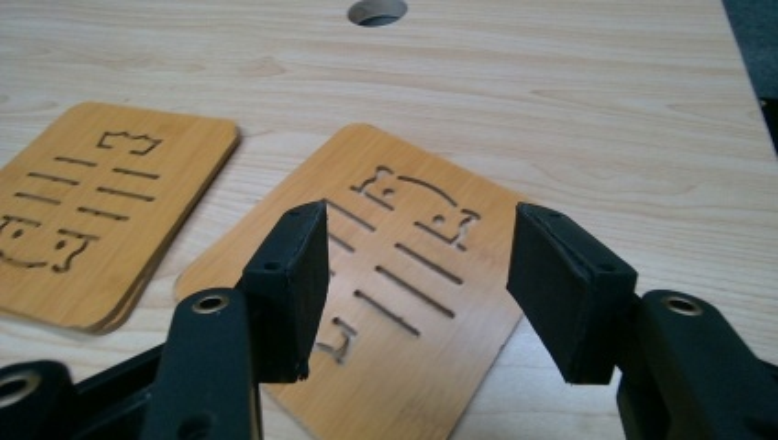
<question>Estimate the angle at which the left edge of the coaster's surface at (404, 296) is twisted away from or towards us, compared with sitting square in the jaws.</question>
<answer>6° away from us</answer>
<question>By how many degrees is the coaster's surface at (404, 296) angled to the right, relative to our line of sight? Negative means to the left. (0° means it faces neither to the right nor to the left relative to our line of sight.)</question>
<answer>-4</answer>
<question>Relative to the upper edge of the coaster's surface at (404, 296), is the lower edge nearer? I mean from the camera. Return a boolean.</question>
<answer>true</answer>
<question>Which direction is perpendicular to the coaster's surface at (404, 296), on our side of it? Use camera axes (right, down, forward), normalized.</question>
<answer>[-0.10, -0.57, -0.81]</answer>
